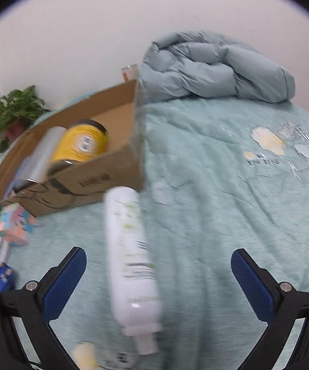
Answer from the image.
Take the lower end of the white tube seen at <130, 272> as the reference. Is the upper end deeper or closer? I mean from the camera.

Deeper

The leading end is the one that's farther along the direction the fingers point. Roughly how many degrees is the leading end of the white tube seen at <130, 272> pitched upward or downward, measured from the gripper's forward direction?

Upward by 37°

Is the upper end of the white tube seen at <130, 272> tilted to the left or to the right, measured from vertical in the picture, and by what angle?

To the left by 9°

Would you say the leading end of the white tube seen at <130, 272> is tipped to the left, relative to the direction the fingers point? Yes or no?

Yes

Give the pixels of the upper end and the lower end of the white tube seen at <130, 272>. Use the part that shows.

<120, 186> and <147, 354>

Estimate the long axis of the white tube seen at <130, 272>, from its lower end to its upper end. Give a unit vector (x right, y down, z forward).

[-0.18, -0.73, 0.65]

